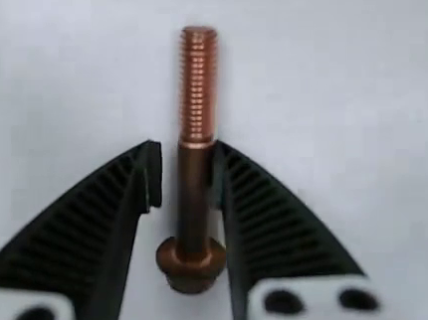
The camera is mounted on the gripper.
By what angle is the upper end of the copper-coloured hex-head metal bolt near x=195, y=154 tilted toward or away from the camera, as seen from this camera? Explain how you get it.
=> Ends: upper x=200, y=27; lower x=189, y=293
Axis, lower to upper (right, down, forward): (0.05, -0.93, -0.36)
Result: toward by 23 deg
